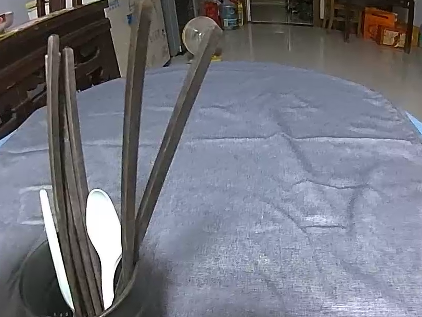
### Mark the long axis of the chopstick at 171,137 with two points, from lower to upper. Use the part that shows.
132,250 and 216,27

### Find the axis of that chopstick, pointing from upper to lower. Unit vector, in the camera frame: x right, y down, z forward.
[-0.37, 0.91, 0.18]

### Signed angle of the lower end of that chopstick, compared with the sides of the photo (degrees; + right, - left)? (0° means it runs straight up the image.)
-21

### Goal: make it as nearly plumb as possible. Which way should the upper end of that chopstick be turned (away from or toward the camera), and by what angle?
turn it 18° toward the camera

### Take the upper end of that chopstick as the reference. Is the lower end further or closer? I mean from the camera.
further

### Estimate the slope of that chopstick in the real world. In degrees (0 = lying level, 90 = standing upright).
55°

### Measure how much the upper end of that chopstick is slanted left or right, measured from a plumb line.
31° right

